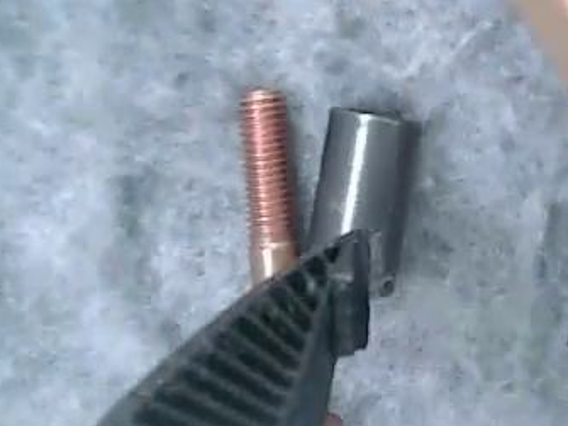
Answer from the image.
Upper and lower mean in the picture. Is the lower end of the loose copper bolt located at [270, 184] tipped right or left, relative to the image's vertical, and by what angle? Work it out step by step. Ends: lower [278, 281]; upper [261, 89]
Result: 5° right
